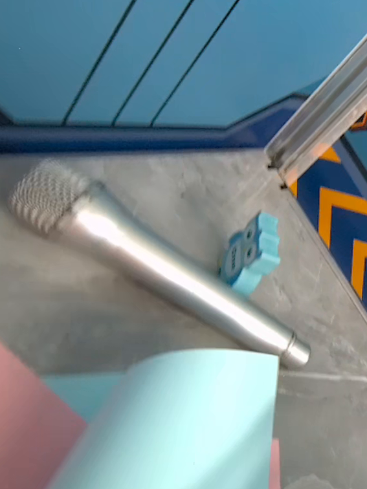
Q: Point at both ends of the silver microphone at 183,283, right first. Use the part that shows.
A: 305,363 and 24,177
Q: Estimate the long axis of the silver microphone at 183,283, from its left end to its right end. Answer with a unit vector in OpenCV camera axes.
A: [0.78, 0.61, 0.15]
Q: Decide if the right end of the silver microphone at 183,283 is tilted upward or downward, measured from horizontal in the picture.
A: down
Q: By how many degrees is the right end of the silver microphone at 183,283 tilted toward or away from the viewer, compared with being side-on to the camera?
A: away by 12°
